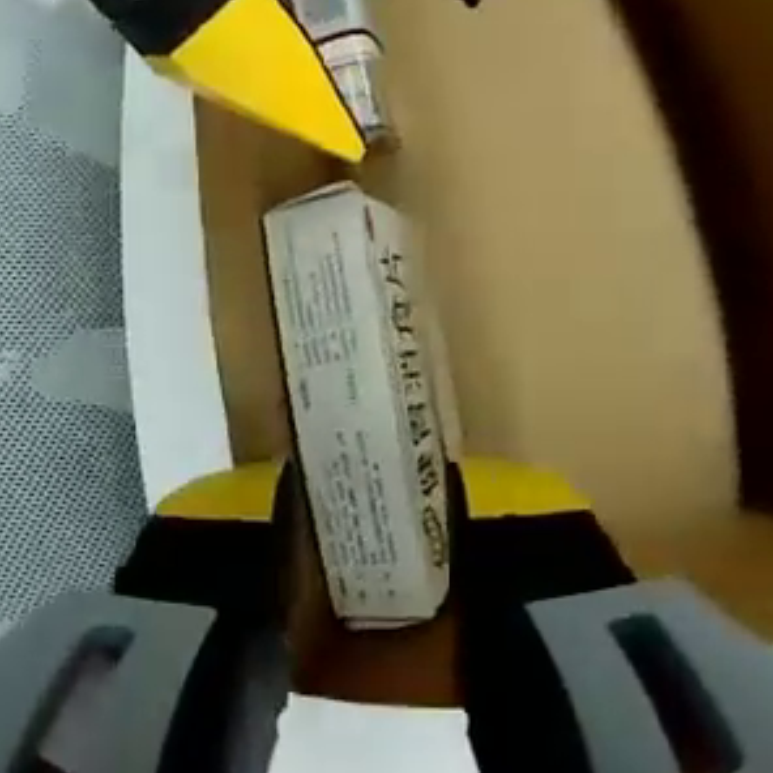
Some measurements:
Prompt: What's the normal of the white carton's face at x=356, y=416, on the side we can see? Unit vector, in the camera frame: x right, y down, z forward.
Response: [-0.31, 0.10, -0.94]

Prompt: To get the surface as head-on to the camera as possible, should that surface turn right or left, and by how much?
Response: Turn it right by 22 deg.

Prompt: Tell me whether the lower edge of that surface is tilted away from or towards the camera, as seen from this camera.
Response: Away.

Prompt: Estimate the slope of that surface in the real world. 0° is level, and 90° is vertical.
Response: 2 deg.

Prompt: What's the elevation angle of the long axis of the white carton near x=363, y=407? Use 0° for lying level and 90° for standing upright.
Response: 0 deg.

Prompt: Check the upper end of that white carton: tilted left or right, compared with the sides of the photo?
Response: Left.

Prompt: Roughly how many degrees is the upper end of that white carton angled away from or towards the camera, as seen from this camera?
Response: Towards by 4 deg.

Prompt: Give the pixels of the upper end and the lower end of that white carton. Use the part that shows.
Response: x=326, y=186 and x=403, y=624

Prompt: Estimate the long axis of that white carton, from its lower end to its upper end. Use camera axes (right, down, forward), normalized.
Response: [-0.17, -0.98, -0.02]

